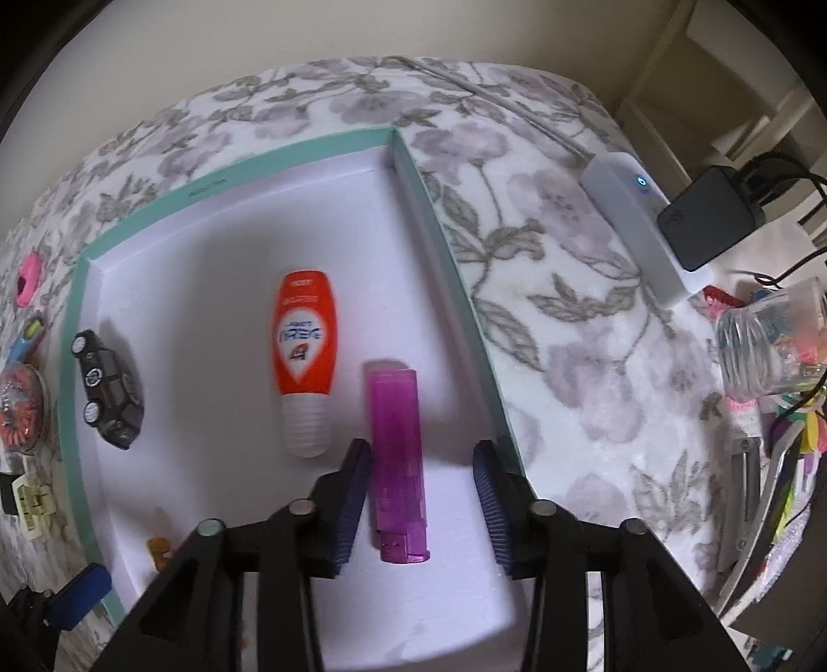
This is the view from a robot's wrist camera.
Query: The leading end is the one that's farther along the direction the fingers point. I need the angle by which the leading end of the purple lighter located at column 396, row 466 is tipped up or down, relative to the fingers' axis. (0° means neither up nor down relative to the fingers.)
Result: 61 deg up
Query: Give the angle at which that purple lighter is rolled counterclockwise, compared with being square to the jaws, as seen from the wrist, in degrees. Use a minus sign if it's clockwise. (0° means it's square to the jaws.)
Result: 5
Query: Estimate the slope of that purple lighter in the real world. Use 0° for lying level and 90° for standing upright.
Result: 1 deg
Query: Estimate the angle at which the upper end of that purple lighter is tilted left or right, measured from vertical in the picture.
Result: 4 deg left
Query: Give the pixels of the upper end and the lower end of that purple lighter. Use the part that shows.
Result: column 390, row 366 and column 404, row 564
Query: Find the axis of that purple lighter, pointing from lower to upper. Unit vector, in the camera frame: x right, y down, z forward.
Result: [-0.06, -0.94, 0.33]
